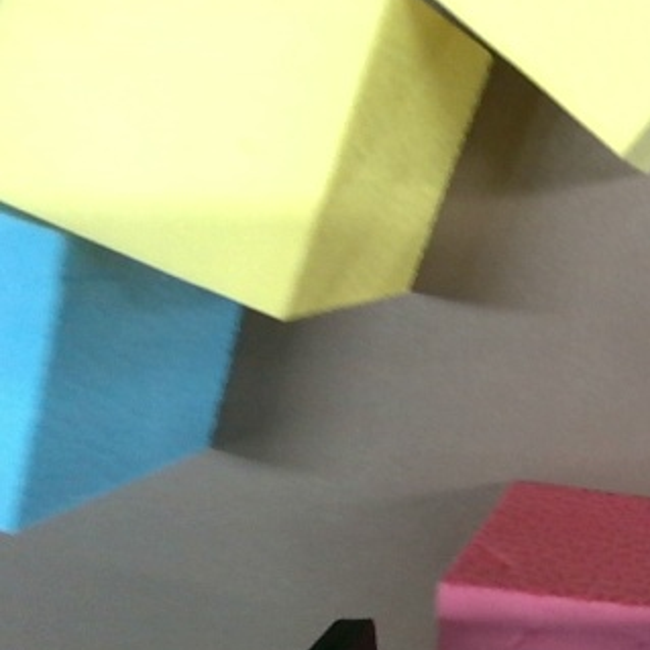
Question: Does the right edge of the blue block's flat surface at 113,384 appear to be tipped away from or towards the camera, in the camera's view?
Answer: away from the camera

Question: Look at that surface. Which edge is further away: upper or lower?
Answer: the lower edge

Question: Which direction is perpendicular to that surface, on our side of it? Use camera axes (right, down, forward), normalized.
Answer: (0.85, 0.35, -0.39)

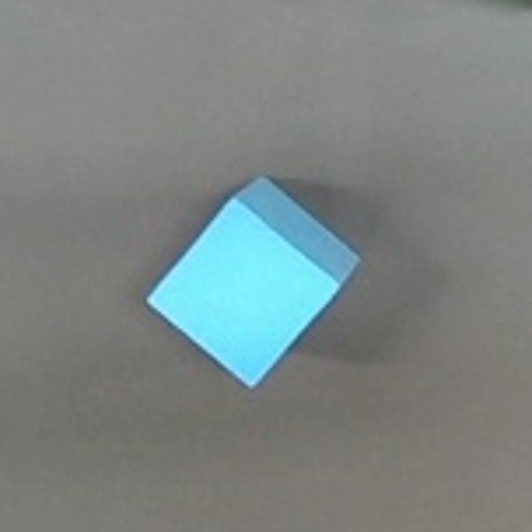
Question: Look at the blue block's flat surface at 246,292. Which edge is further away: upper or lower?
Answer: the lower edge

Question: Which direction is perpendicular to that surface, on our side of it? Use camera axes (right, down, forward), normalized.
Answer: (-0.21, 0.21, -0.95)

